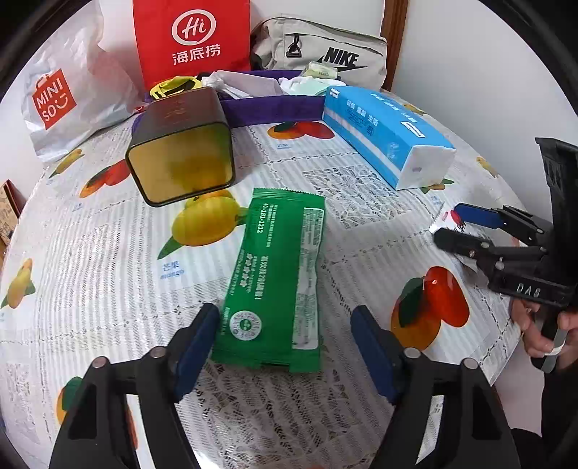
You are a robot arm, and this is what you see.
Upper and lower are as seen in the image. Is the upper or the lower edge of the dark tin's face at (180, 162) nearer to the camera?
The upper edge.
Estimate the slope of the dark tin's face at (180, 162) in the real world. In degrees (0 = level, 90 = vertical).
90 degrees.
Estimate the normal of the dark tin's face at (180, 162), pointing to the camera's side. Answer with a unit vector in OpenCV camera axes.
(0.35, 0.76, -0.54)
